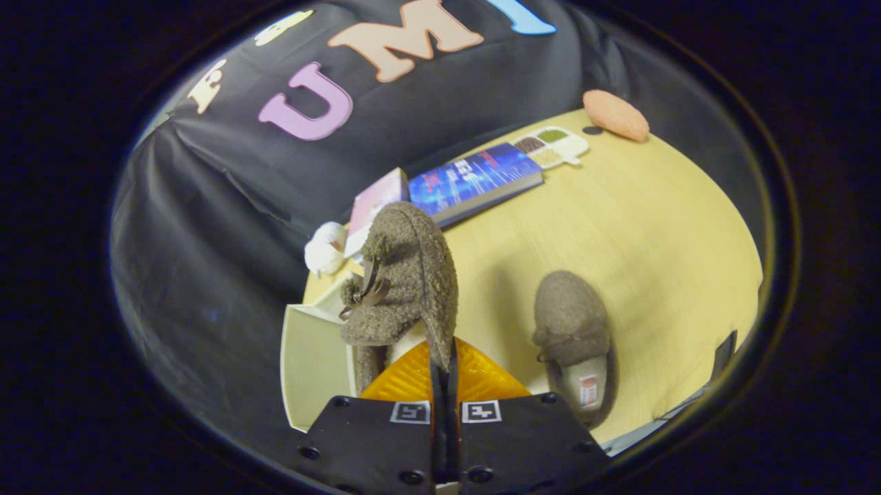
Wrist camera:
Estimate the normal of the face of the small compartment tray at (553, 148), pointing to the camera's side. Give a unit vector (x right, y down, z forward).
x=-0.51, y=-0.50, z=-0.69
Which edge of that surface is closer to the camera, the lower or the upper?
The lower edge.
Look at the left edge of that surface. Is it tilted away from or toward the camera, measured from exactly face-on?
Away from the camera.
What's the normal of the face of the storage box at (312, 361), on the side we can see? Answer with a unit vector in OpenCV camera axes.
x=0.85, y=-0.39, z=-0.34
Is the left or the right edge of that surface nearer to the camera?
The left edge.
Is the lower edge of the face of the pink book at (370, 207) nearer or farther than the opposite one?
Nearer.
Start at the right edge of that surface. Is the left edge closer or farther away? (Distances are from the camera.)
Farther away.
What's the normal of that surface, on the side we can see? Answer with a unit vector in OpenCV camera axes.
x=-0.50, y=-0.51, z=-0.70
